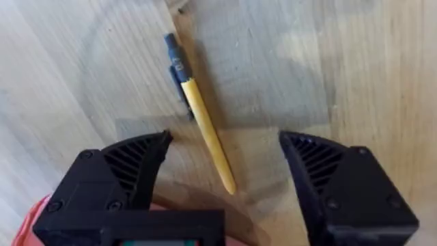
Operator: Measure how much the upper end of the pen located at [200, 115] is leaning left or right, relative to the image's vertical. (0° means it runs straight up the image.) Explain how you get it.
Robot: Ends: upper [166, 34]; lower [234, 193]
Result: 23 deg left
